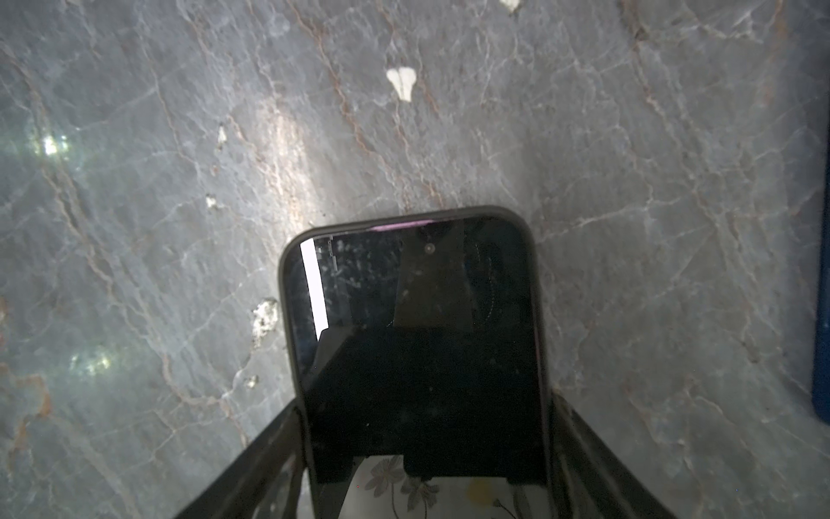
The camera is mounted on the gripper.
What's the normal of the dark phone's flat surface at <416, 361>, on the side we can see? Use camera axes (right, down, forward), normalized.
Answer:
[-0.04, 0.09, -1.00]
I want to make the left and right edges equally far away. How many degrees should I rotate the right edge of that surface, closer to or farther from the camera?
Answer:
Turn it farther from the camera by 2 deg
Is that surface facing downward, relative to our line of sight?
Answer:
Yes
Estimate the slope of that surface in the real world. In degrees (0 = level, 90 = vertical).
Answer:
1 deg
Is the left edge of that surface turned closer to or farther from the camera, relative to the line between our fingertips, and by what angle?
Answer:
Farther by 1 deg
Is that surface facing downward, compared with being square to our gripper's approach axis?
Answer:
No
